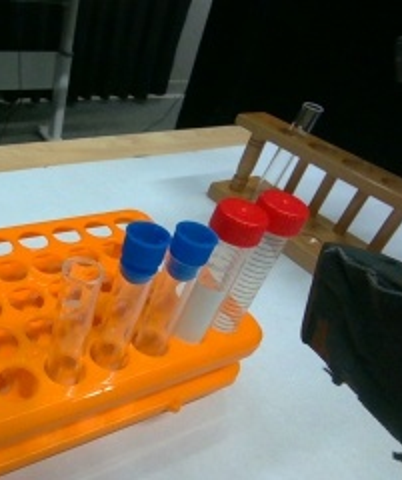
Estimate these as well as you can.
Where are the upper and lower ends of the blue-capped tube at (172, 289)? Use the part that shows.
(201, 224) and (143, 353)
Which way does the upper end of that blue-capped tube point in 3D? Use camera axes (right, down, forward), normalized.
[0.33, -0.75, -0.57]
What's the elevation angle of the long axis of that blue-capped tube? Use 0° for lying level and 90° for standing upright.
86°.
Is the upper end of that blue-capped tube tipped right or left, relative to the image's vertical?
Right.
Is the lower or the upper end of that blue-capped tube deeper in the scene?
The lower end.
